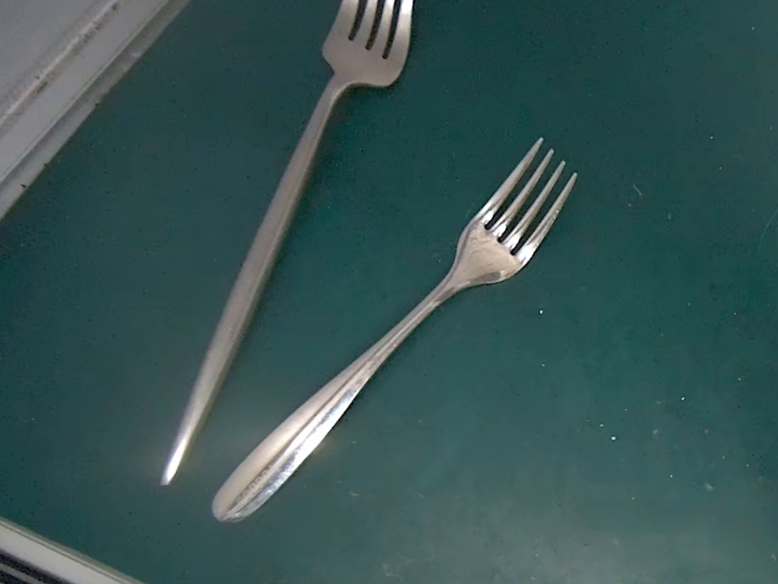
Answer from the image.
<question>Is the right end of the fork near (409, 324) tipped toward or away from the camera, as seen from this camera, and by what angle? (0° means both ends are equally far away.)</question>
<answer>Toward by 5°.</answer>
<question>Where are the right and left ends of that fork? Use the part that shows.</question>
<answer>(570, 166) and (214, 517)</answer>
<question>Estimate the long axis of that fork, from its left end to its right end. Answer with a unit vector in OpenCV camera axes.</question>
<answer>(0.68, -0.73, -0.06)</answer>
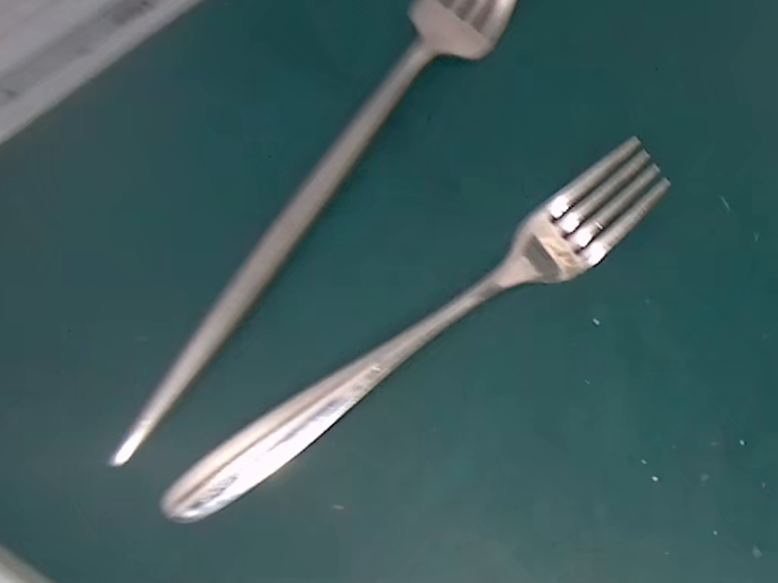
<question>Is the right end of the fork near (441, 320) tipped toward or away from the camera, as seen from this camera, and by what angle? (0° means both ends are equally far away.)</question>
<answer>Toward by 1°.</answer>
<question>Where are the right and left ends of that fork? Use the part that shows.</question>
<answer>(659, 168) and (165, 514)</answer>
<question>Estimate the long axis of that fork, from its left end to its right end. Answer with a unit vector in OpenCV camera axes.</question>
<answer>(0.80, -0.60, -0.03)</answer>
